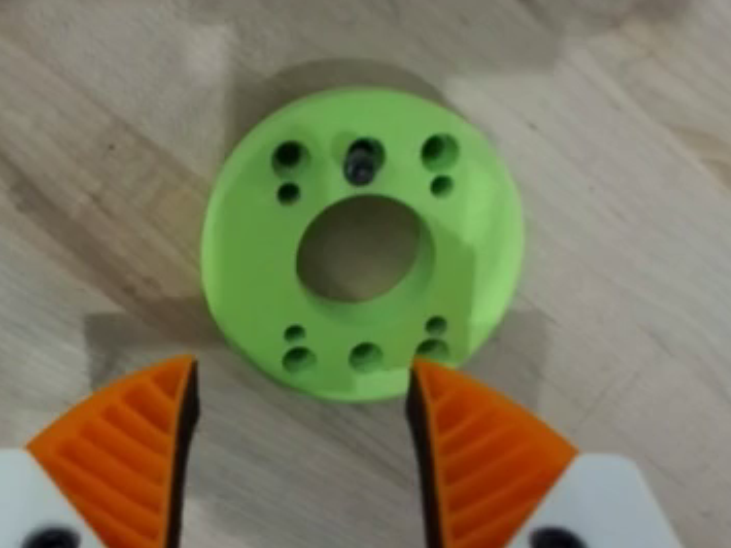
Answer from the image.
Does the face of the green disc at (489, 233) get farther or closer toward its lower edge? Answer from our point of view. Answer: Farther
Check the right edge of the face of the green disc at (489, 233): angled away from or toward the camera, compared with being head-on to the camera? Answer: Away
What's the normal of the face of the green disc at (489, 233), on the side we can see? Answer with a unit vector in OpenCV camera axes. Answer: (0.16, 0.35, -0.92)
